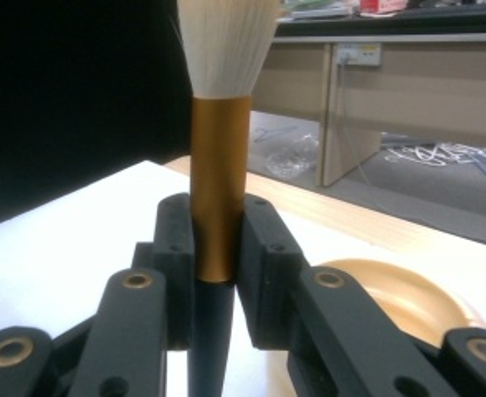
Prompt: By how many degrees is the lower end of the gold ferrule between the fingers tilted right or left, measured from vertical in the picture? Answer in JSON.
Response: {"direction": "left", "degrees": 2}

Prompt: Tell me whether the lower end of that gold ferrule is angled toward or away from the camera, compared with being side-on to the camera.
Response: Away

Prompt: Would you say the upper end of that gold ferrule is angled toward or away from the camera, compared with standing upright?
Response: Away

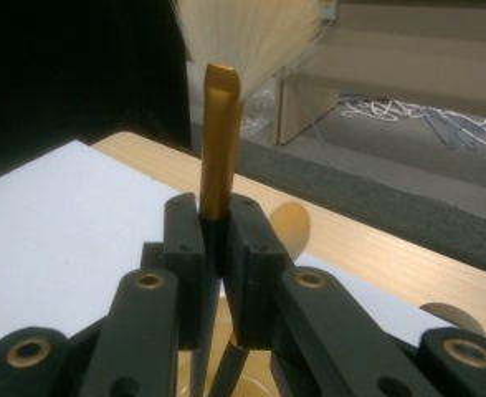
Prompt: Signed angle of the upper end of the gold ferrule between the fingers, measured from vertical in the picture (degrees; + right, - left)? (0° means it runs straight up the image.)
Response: 4

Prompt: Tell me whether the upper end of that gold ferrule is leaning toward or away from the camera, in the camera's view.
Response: Toward

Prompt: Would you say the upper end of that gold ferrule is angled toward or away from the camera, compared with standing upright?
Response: Away

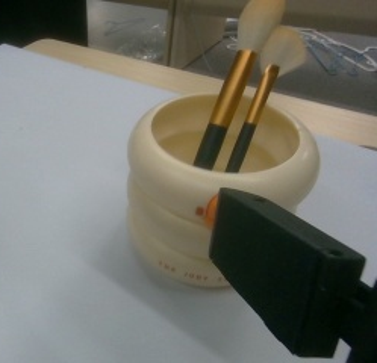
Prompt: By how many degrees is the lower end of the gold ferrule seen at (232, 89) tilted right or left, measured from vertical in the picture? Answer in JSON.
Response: {"direction": "left", "degrees": 23}

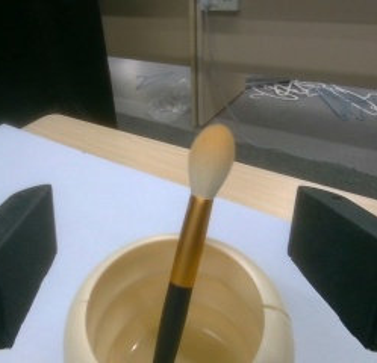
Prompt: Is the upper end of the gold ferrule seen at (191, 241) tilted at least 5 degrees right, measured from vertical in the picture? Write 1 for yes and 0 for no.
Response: 1

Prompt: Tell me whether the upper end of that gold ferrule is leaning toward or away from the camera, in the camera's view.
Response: Toward

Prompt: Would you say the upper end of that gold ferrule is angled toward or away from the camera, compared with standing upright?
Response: Away

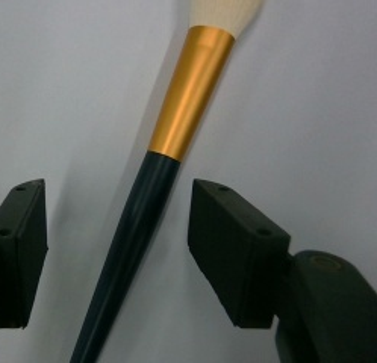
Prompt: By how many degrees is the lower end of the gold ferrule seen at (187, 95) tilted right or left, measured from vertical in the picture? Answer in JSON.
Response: {"direction": "left", "degrees": 22}

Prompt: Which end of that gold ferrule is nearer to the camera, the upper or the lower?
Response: The lower end

